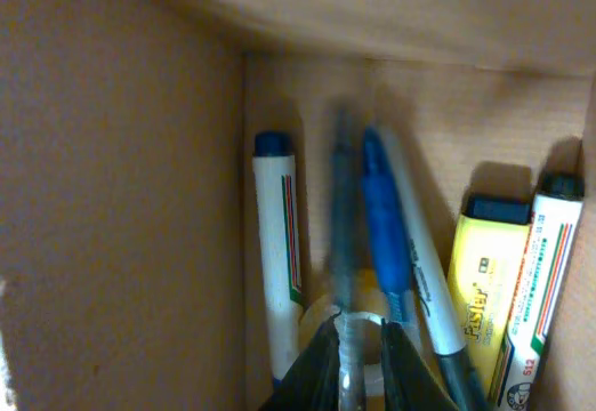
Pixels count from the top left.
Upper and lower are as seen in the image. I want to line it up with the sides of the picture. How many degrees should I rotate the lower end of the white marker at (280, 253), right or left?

turn it left by 3°

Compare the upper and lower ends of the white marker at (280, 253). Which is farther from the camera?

lower

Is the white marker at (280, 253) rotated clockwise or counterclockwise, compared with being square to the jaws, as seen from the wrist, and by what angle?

counterclockwise by 1°

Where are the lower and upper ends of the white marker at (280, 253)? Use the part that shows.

(287, 383) and (274, 131)

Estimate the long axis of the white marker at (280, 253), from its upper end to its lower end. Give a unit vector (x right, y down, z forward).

(0.04, 0.98, 0.18)

